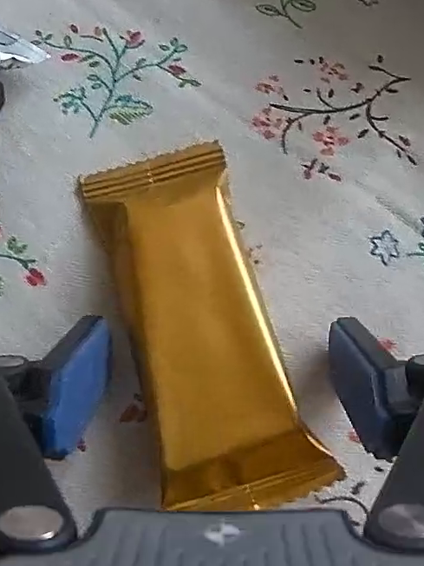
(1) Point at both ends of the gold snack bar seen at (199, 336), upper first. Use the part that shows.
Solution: (149, 155) and (252, 515)
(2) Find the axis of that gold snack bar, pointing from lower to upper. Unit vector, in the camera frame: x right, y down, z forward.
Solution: [-0.26, -0.85, 0.46]
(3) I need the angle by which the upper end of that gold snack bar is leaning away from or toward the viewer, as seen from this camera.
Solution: away by 25 deg
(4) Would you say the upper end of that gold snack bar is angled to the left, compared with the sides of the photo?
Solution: yes
